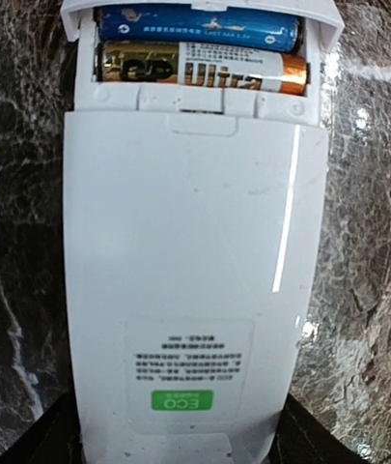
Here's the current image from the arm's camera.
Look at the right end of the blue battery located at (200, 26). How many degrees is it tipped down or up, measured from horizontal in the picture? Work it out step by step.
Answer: Ends: right (300, 38); left (99, 25)
Result: Down by 4 degrees
